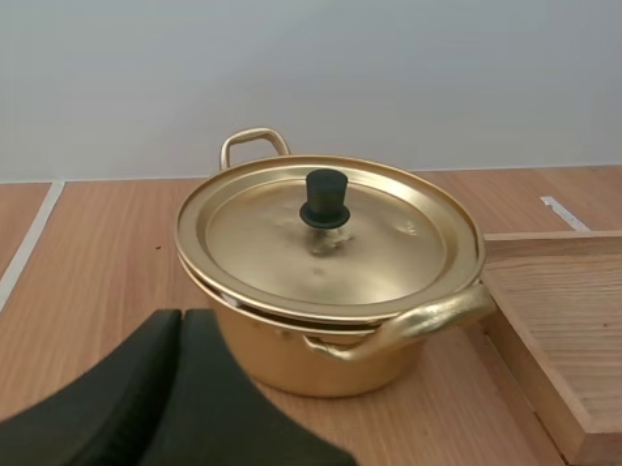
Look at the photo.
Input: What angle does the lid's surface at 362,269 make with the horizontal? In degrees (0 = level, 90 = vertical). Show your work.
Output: Normal (right, down, forward): [0.07, -0.85, -0.53]
Up: [0.06, -0.83, -0.55]
Result: 2 degrees.
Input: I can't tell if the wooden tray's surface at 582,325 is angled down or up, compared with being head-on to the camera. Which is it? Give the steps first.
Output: Normal (right, down, forward): [0.06, -0.83, -0.55]
Result: Up.
